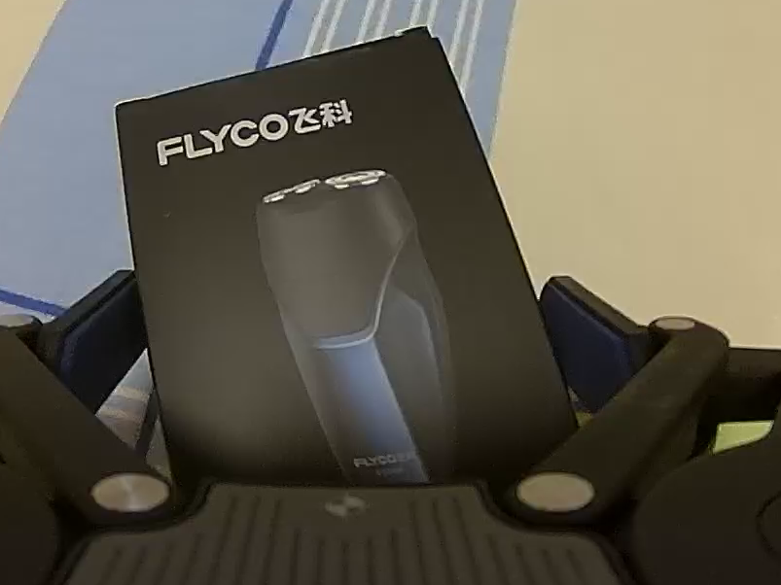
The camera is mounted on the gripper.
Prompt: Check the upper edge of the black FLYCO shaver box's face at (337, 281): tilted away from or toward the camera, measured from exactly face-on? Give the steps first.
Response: Normal (right, down, forward): (0.05, -0.22, -0.98)
Result: away

